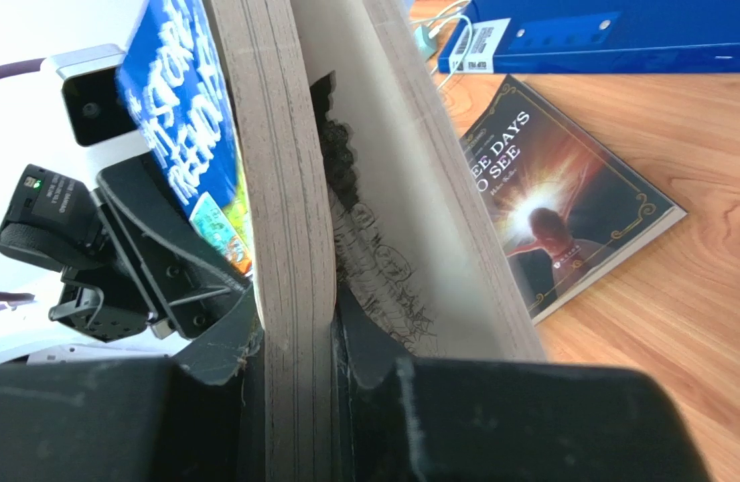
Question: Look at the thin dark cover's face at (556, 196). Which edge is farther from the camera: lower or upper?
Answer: upper

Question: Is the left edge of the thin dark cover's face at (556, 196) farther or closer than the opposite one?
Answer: farther

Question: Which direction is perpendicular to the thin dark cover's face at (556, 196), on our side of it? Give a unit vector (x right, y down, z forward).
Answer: x=-0.80, y=-0.24, z=-0.55

